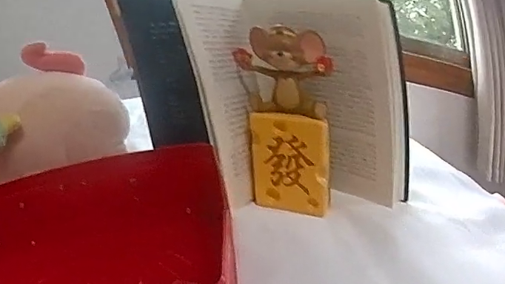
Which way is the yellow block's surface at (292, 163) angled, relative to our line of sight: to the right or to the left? Left.
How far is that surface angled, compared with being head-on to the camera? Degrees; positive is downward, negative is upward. 11
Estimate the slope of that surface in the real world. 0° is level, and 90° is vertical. 84 deg.
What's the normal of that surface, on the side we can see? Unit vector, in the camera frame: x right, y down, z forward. x=-0.27, y=0.15, z=-0.95
